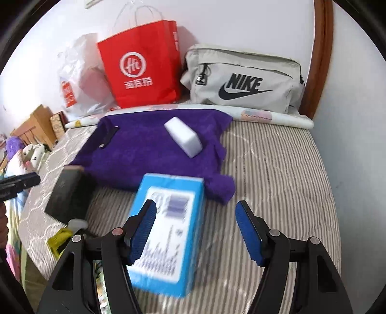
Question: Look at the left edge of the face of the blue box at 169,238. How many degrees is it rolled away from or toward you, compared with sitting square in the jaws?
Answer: 3° away

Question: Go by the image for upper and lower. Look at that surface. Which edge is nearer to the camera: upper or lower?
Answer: lower

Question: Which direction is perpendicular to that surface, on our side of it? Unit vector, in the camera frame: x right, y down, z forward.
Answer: (-0.06, -0.65, -0.76)

